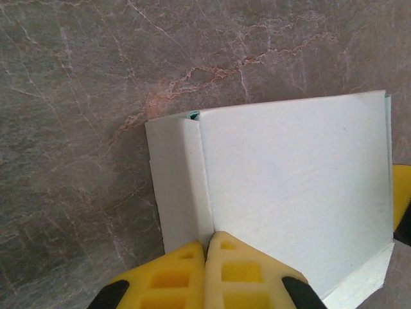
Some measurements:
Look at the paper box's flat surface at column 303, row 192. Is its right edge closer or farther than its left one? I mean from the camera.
Farther
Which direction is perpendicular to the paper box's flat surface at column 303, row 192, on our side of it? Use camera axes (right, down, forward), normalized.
[0.54, 0.04, -0.84]
